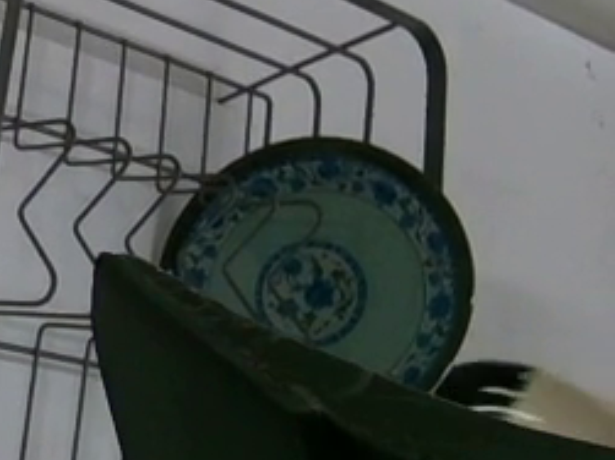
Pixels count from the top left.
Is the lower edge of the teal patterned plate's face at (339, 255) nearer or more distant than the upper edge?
Nearer
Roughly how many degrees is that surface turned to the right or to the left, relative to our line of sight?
To the left by 20 degrees
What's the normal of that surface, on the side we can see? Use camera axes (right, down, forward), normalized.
x=-0.35, y=-0.24, z=-0.90
